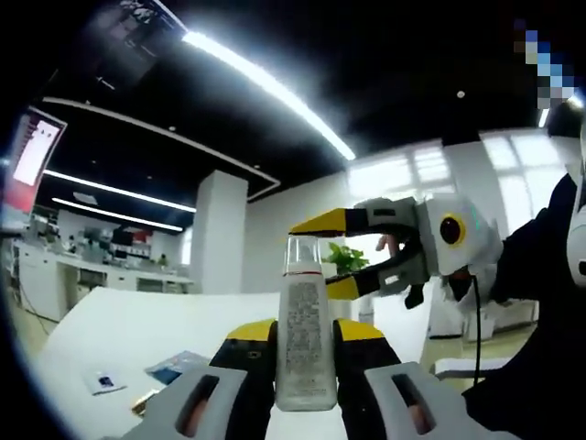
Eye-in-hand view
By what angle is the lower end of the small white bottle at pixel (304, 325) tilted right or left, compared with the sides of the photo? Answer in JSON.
{"direction": "right", "degrees": 1}
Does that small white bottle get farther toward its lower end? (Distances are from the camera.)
no
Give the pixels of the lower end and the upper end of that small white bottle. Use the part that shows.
(305, 411) and (303, 236)
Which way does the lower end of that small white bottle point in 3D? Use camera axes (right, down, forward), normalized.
[-0.03, 0.51, -0.86]
